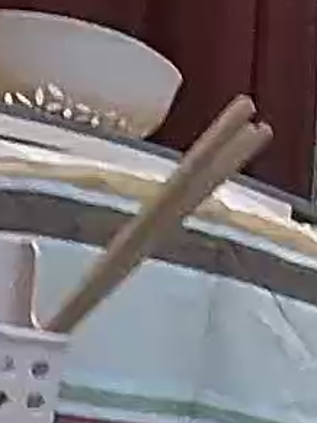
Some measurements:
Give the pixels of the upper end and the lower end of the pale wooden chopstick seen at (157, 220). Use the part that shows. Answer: (261, 109) and (52, 334)
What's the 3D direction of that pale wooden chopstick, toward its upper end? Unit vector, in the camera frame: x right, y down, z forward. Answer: [0.66, -0.74, 0.12]
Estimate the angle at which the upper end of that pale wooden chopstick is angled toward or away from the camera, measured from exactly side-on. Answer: 6° away from the camera
